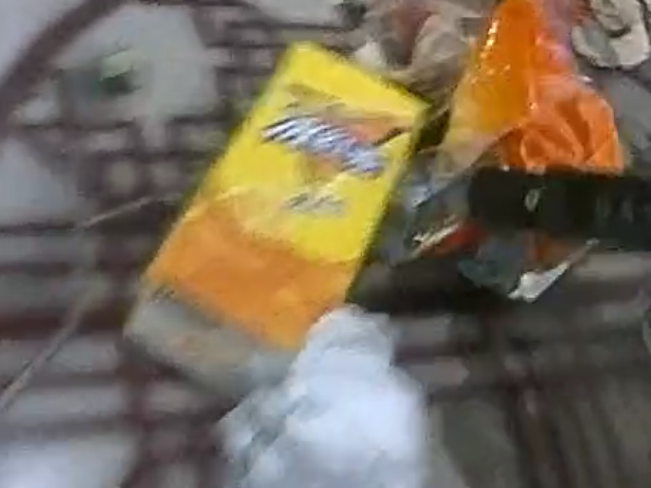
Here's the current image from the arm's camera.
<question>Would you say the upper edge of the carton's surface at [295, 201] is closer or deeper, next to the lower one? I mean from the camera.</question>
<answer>deeper</answer>
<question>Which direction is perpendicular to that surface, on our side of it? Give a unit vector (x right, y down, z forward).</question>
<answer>[0.34, -0.56, -0.76]</answer>
